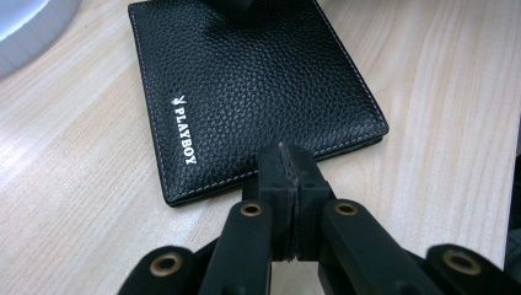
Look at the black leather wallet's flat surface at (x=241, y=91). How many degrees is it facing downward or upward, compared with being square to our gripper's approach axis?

up by 40 degrees

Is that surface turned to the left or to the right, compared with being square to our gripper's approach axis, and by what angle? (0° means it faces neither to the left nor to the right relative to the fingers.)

0 degrees

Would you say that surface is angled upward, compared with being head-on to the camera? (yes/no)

yes

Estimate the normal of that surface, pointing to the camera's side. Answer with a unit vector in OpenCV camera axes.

[0.00, -0.38, -0.93]

